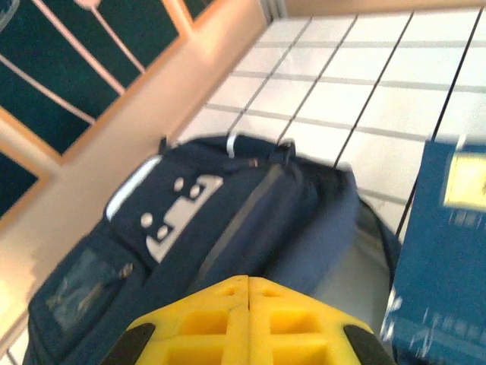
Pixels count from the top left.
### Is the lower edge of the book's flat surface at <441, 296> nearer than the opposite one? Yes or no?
yes

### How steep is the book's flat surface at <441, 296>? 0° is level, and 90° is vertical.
9°

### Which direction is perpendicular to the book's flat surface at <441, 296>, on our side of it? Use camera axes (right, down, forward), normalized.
(-0.45, -0.48, -0.75)

